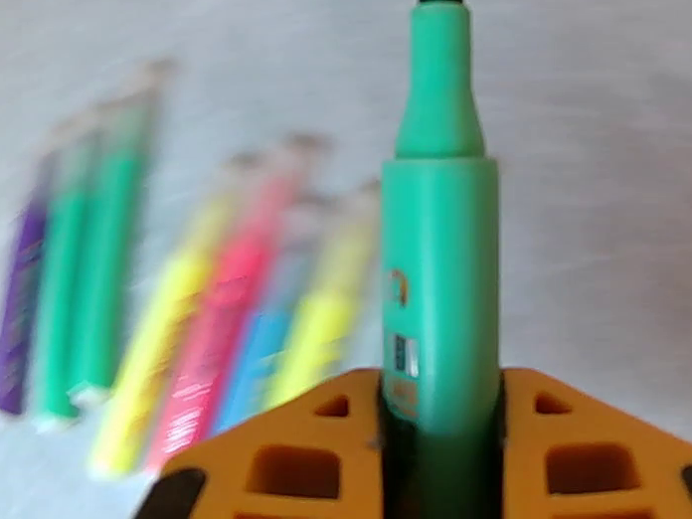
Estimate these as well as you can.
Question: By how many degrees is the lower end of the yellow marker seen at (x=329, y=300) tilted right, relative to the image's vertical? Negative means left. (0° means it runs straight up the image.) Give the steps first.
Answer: Ends: lower (x=286, y=416); upper (x=374, y=181)
Result: -20

